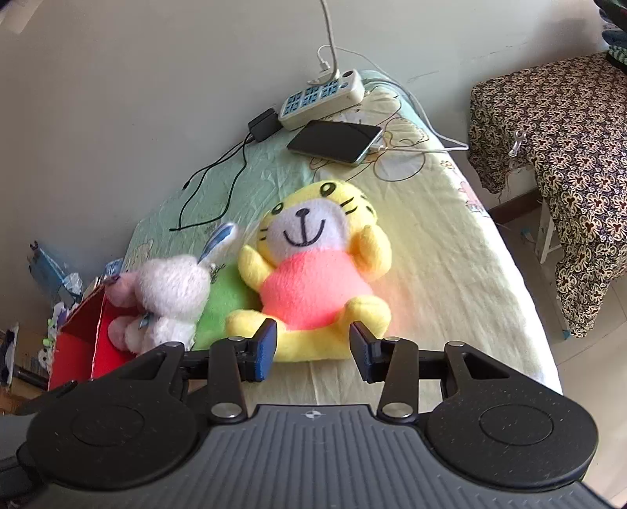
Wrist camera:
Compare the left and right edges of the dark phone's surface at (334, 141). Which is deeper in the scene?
the left edge

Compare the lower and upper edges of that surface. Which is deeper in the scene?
the upper edge

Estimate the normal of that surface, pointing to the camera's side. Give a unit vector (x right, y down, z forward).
[-0.51, -0.46, -0.72]

